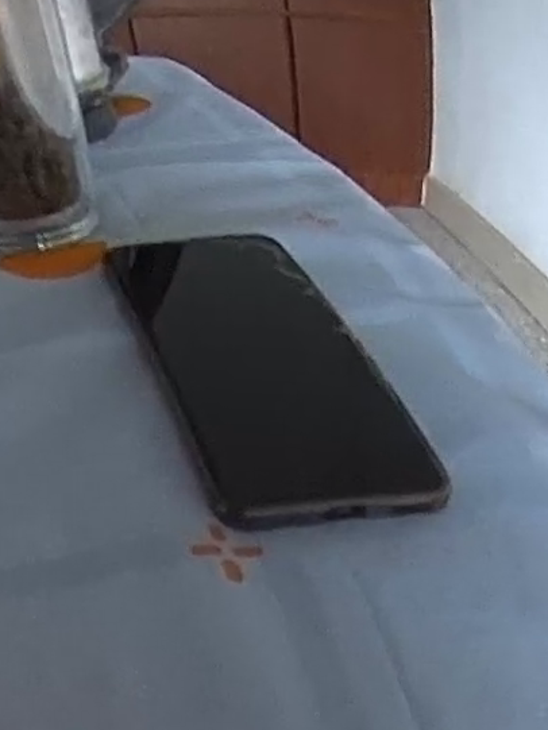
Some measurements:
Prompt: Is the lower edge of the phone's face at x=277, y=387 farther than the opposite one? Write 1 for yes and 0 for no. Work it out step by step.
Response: Normal (right, down, forward): (0.07, -0.82, -0.57)
Result: 0

